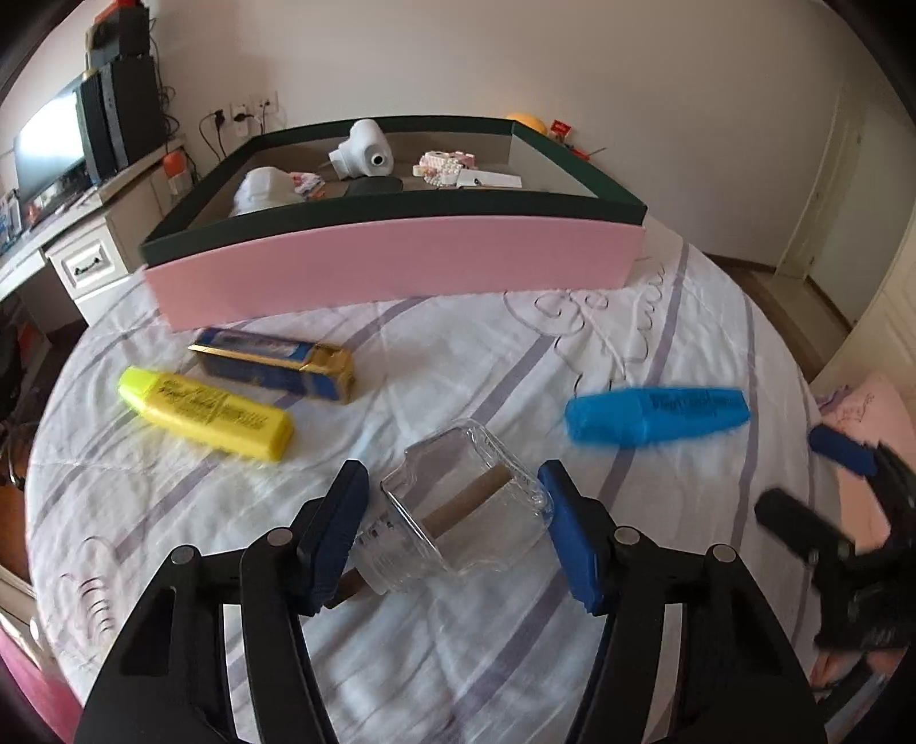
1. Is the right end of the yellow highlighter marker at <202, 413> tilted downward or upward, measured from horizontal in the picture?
Down
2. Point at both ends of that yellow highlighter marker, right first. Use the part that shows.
<289, 444> and <120, 378>
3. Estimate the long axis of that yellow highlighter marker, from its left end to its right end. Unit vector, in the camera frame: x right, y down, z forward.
x=0.98, y=0.21, z=0.00
